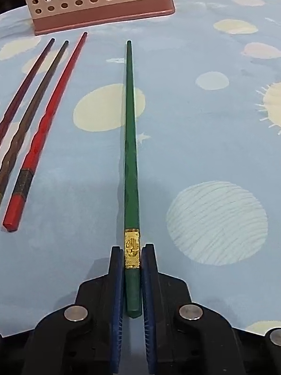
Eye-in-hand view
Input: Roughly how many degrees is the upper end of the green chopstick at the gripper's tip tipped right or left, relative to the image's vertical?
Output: left by 1°
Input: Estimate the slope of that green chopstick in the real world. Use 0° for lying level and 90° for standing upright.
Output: 1°
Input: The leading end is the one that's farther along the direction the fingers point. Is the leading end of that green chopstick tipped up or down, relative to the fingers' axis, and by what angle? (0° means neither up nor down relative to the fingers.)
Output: up by 36°
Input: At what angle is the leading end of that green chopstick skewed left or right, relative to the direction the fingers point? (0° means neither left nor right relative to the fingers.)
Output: left by 2°
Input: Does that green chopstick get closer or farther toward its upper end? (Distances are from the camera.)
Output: farther
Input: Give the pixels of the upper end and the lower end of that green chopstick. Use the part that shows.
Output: 128,40 and 134,318
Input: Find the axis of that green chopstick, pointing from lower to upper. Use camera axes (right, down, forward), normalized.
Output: x=-0.04, y=-0.78, z=0.62
